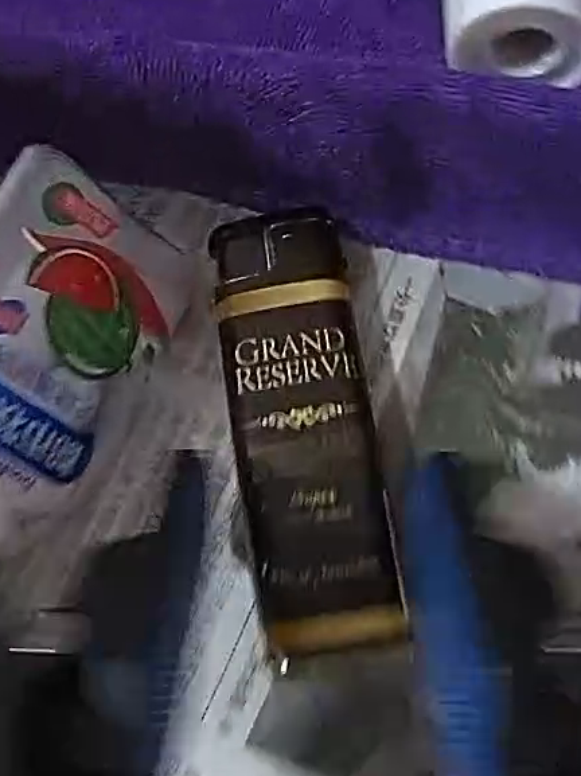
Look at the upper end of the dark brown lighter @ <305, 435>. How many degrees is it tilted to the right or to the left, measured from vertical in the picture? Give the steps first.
Ends: upper <274, 214>; lower <338, 656>
Result: left by 8 deg
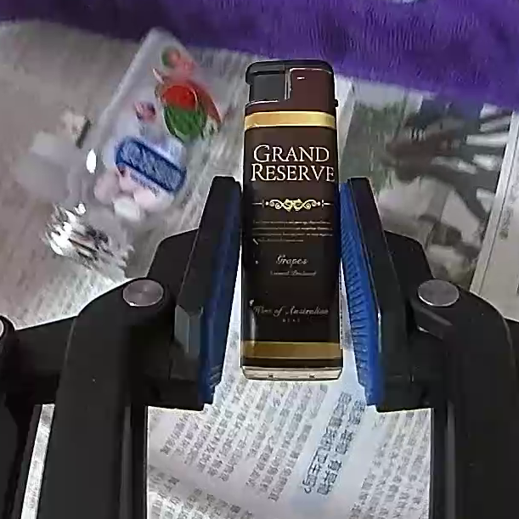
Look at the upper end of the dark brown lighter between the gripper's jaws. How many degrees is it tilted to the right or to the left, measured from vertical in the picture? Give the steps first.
Ends: upper <290, 60>; lower <291, 380>
Result: 0 deg
